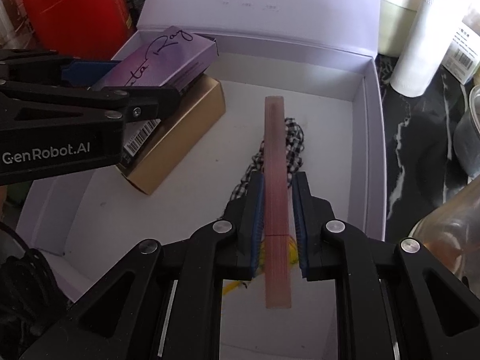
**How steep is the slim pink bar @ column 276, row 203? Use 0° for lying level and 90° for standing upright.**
0°

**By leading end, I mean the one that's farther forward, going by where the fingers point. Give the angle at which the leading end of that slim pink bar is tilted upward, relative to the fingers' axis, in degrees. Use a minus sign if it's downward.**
38

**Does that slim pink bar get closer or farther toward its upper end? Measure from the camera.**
farther

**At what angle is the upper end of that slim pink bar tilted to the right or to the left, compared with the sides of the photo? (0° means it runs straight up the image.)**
1° left

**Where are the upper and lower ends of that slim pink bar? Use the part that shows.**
column 274, row 96 and column 278, row 308

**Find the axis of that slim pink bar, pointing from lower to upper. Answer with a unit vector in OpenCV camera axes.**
[0.05, -0.93, 0.36]

